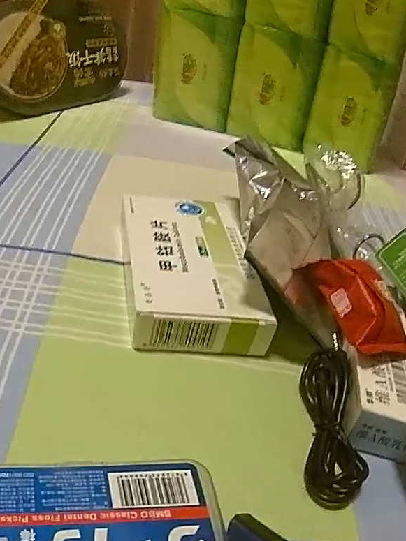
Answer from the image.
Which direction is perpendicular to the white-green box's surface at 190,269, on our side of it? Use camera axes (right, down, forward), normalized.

x=0.19, y=-0.80, z=-0.57

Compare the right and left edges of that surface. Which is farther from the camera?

Right.

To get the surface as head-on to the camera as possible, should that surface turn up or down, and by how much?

Turn it down by 54 deg.

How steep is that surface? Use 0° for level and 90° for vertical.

3 deg.

